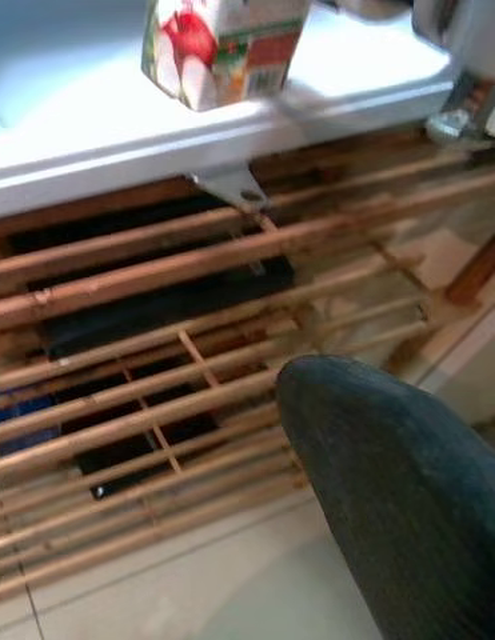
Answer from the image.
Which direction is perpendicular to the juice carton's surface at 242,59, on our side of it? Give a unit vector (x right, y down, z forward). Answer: x=0.58, y=0.60, z=-0.55
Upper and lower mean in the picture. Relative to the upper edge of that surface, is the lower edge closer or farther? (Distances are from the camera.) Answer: farther
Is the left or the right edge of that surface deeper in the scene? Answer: the right edge
